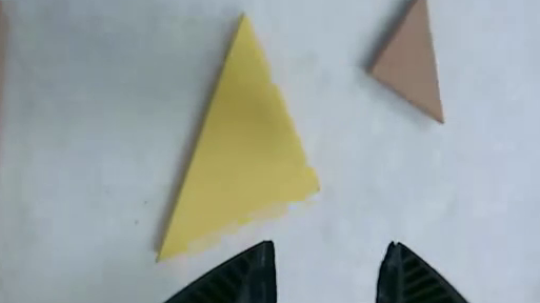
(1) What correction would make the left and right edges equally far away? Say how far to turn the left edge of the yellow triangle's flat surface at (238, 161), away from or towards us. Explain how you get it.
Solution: Normal (right, down, forward): x=-0.02, y=0.17, z=-0.98
Result: turn it 5° towards us
